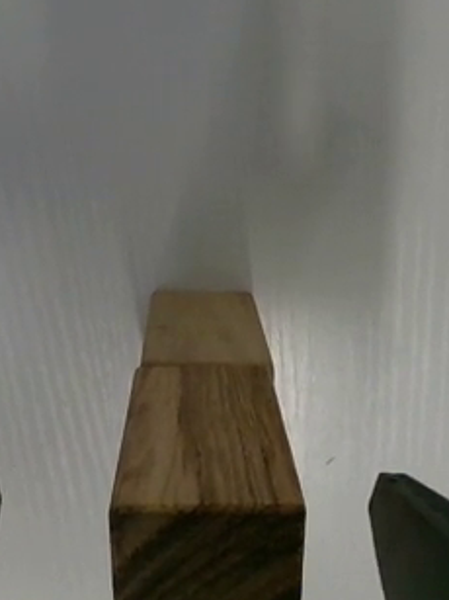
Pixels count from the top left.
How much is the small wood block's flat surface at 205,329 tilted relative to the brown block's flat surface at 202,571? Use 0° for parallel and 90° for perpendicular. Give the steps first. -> Normal (right, down, forward): x=0.03, y=-0.96, z=-0.26
Other normal: x=0.05, y=0.26, z=-0.96
Result: 90 degrees
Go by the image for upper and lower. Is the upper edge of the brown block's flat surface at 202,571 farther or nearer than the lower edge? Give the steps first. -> Normal (right, down, forward): x=0.05, y=0.26, z=-0.96
Result: nearer
